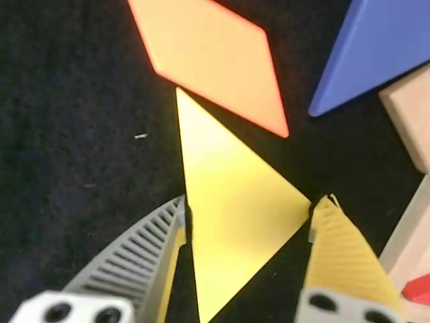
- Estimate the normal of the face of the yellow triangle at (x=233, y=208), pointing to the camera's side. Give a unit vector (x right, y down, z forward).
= (0.02, 0.33, -0.94)
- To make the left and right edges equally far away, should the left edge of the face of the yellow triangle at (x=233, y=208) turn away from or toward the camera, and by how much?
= turn it away from the camera by 5 deg
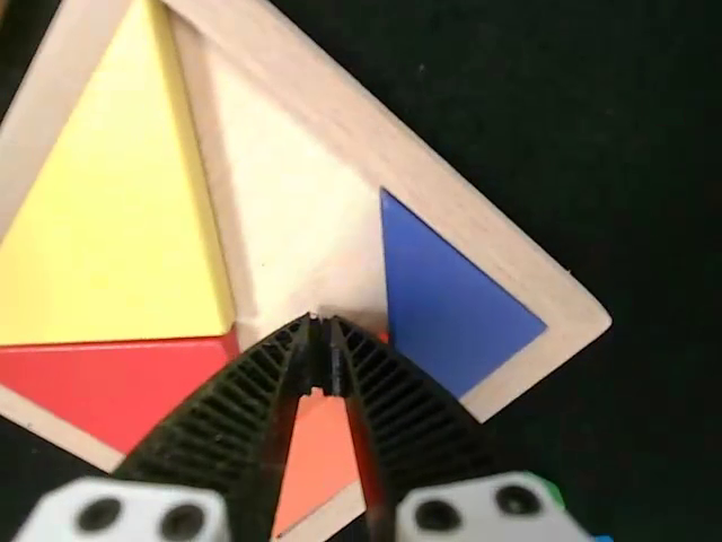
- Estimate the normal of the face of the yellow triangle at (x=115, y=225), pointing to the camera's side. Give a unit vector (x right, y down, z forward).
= (-0.03, 0.47, -0.88)
